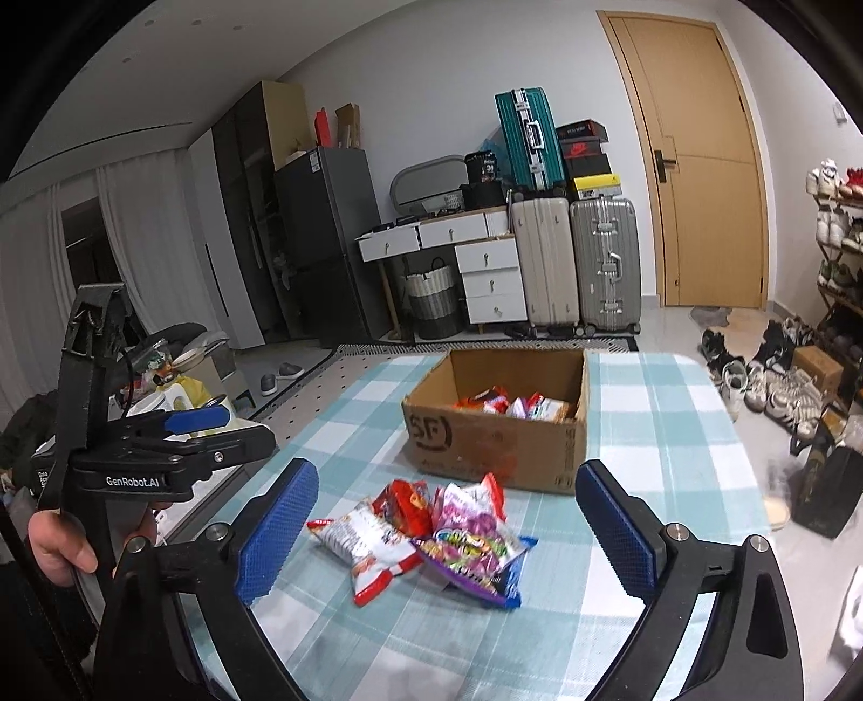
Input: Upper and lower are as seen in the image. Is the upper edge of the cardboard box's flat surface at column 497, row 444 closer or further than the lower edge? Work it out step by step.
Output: Normal (right, down, forward): x=-0.47, y=0.40, z=-0.79
Result: Closer
